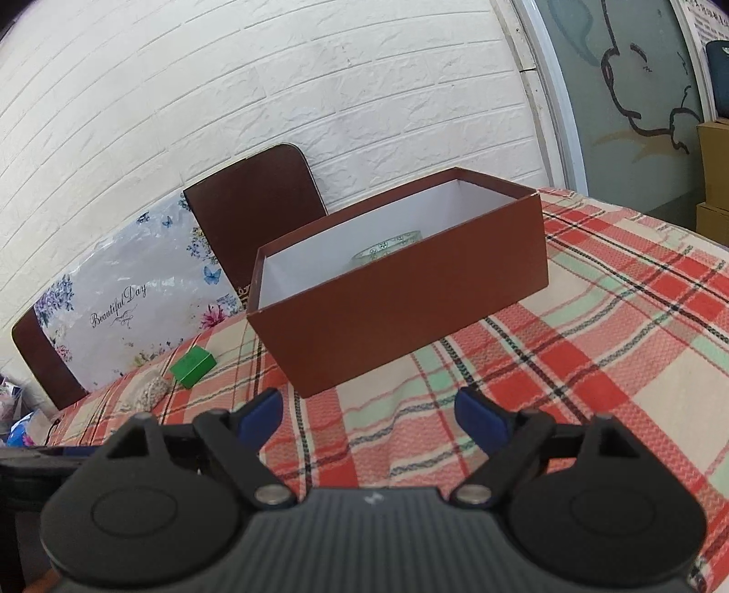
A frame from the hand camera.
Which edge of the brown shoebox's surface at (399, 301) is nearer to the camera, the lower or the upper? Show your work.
Normal (right, down, forward): x=0.22, y=0.46, z=-0.86
Result: upper

